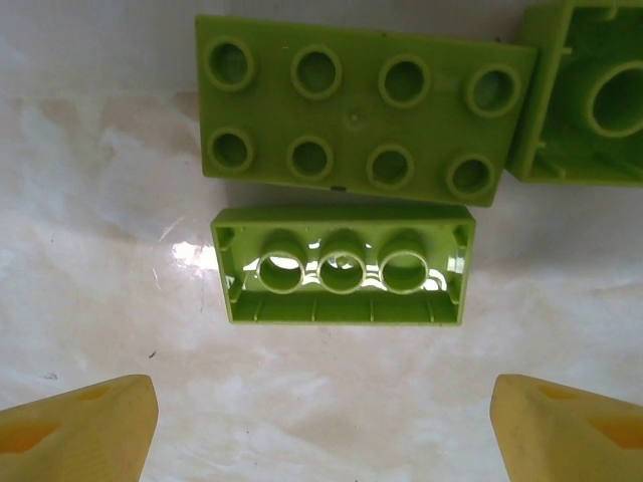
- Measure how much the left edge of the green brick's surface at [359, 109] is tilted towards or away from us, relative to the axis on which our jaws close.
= 5 deg away.
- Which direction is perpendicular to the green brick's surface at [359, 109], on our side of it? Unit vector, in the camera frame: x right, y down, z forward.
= [-0.08, 0.42, -0.91]
